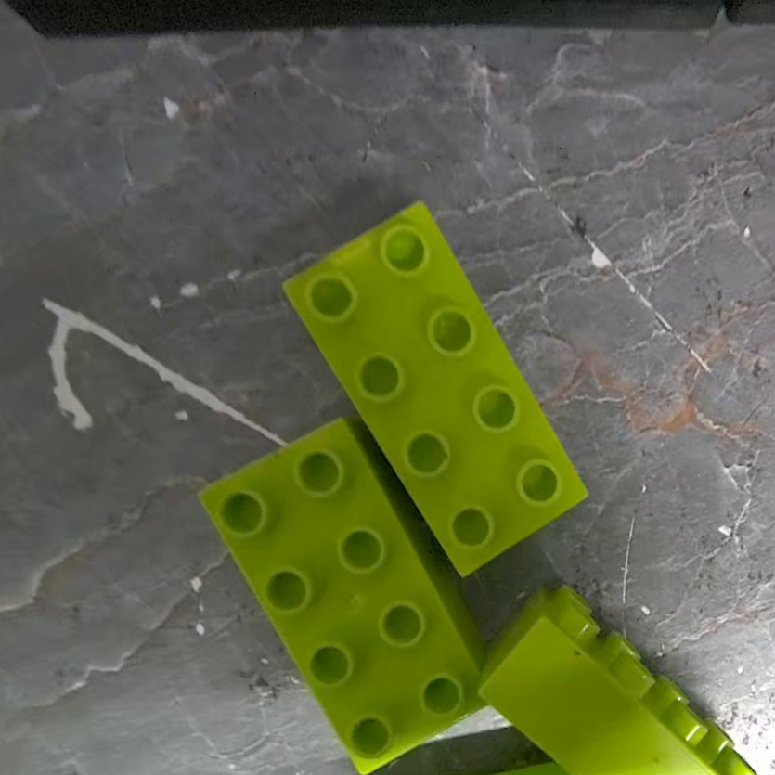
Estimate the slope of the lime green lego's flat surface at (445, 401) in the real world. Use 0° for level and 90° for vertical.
1°.
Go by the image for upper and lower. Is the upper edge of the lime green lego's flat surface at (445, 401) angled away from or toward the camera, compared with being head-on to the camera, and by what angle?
Away by 5°.
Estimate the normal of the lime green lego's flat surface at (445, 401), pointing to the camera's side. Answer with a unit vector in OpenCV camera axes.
x=-0.20, y=-0.09, z=-0.97
